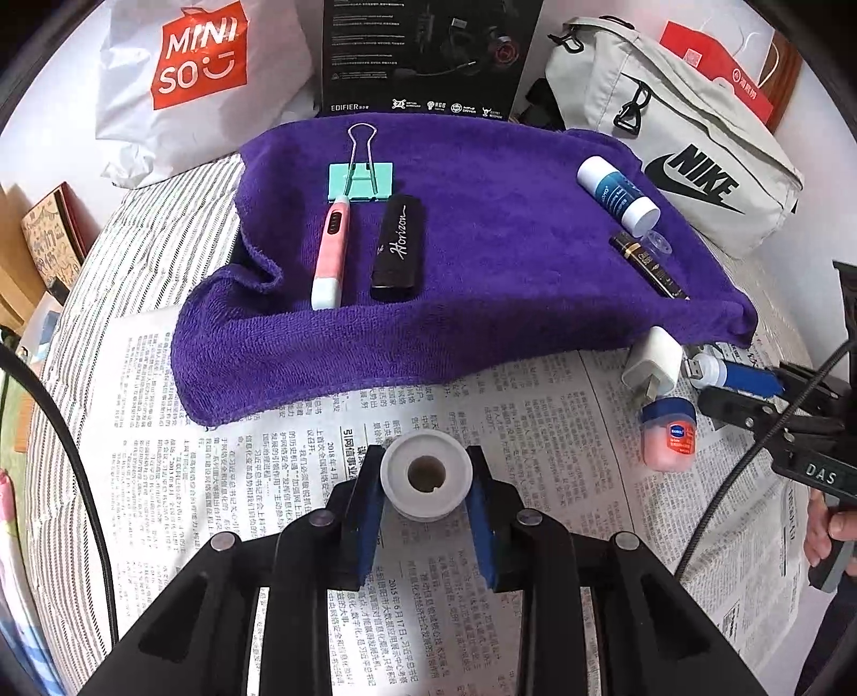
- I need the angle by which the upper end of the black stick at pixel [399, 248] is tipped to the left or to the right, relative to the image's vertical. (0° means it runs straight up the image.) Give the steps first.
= Ends: upper [406, 195]; lower [394, 302]
Result: 6 degrees to the right
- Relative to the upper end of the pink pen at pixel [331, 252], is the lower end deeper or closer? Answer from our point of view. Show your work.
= Ends: lower [324, 310]; upper [341, 195]
Axis, upper to lower (right, down, forward): x=0.08, y=0.87, z=-0.49
Result: closer
